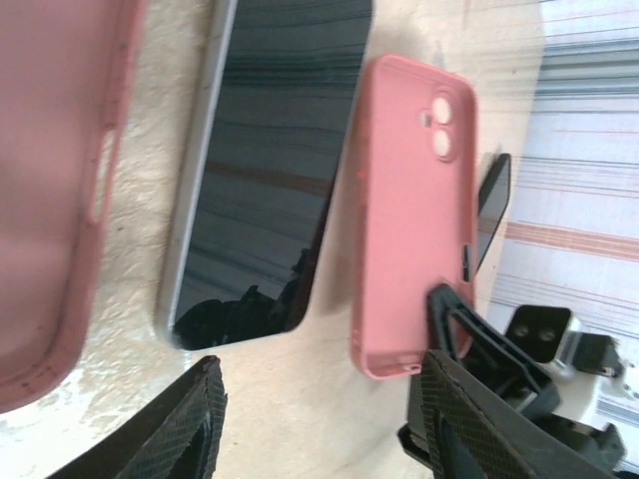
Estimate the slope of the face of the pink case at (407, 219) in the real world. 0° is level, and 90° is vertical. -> 26°
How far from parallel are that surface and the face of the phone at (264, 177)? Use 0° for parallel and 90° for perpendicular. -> 25°
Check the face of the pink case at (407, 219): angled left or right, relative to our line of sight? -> right
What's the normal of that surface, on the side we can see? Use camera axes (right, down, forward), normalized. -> (0.52, 0.02, -0.85)
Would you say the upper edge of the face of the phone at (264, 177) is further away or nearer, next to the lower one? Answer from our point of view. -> nearer
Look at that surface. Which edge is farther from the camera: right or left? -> right
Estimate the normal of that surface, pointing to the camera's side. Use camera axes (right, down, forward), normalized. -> (0.80, 0.20, -0.57)
